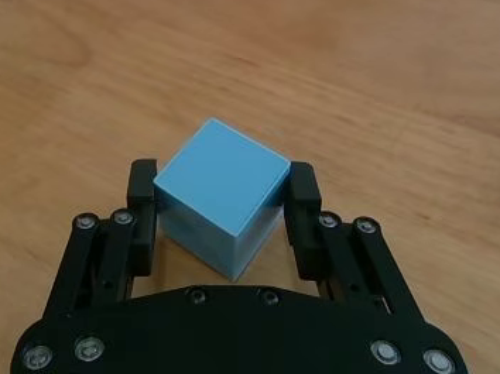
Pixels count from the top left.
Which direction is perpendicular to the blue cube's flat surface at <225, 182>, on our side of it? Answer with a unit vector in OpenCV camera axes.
[0.02, -0.54, -0.84]
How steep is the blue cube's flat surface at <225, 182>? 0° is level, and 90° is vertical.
3 degrees.
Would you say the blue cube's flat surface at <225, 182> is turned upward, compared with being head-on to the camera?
Yes.
